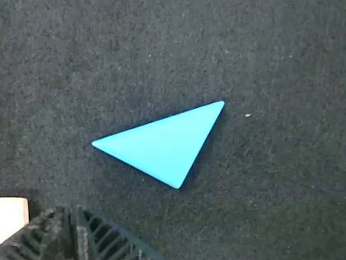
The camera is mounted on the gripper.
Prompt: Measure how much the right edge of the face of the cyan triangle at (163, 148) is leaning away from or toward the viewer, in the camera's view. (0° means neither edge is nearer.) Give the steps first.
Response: Normal (right, down, forward): x=0.12, y=-0.06, z=-0.99
Result: away by 5 degrees

